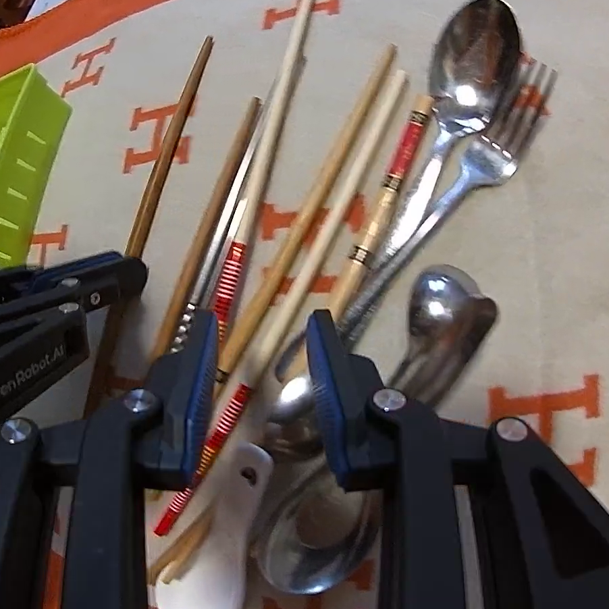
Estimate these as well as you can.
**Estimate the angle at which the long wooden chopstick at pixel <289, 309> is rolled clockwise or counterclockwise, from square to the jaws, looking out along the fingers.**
Clockwise by 29°.

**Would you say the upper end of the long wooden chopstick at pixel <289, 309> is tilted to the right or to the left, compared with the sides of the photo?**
To the right.

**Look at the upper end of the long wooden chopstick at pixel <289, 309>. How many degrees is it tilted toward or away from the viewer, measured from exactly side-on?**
Toward the viewer by 5°.

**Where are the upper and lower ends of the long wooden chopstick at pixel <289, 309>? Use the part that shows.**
<402, 70> and <159, 536>

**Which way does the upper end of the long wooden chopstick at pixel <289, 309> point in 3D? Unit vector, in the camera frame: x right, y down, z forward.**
x=0.45, y=-0.89, z=-0.03

